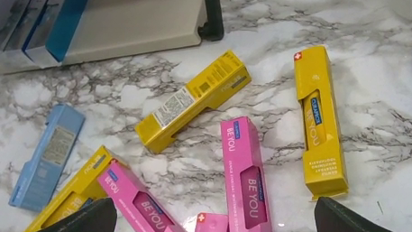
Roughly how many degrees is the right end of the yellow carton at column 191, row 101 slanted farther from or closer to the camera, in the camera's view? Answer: 1° closer
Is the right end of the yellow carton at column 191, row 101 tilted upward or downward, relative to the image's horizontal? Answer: Up
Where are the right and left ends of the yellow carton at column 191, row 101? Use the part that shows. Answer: column 241, row 61 and column 142, row 141
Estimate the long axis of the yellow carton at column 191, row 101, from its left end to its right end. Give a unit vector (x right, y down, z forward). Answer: (0.78, -0.62, -0.02)
